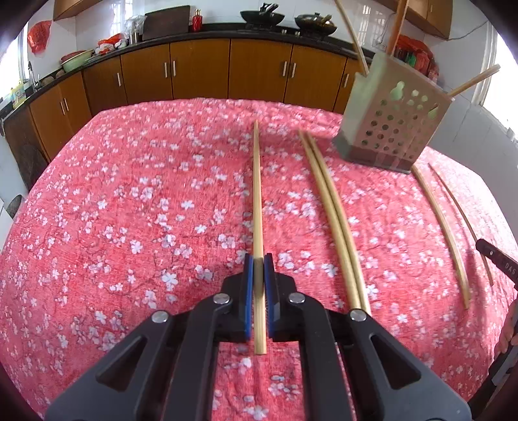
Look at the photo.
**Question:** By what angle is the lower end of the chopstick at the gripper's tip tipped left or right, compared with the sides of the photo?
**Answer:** 1° right

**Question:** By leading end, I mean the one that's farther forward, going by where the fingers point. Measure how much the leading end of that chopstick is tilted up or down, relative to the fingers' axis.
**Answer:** 35° up

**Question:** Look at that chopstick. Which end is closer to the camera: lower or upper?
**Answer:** Lower

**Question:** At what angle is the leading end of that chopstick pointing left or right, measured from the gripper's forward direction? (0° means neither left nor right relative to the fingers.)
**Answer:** 1° left

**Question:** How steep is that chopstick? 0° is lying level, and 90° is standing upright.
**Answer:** 2°

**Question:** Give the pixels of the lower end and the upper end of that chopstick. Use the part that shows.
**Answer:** column 260, row 354 and column 255, row 120

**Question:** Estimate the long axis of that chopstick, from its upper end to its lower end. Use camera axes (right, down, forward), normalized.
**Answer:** x=0.02, y=0.76, z=-0.65

